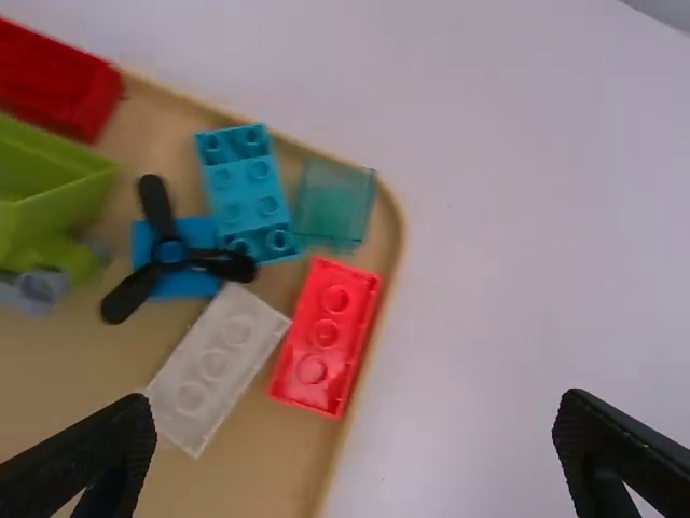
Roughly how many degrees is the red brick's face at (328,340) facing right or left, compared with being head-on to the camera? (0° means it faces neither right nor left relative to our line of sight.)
9 degrees right.
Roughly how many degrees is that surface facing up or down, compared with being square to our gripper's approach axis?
37 degrees up.
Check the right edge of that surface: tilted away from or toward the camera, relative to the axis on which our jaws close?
Away from the camera.
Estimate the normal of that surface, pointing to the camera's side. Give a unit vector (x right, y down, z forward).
(0.20, -0.19, -0.96)
